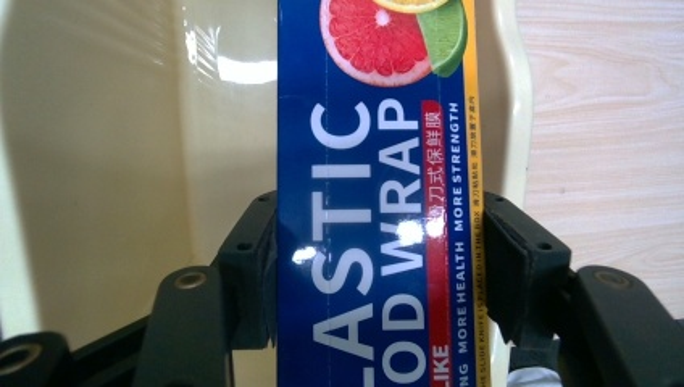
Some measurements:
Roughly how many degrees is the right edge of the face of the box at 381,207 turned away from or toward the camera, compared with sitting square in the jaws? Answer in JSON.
{"direction": "away", "degrees": 2}
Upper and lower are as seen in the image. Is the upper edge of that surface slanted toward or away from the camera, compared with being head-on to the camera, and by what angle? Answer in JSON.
{"direction": "away", "degrees": 2}
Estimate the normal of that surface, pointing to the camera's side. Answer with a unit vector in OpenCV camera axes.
x=0.04, y=-0.07, z=-1.00
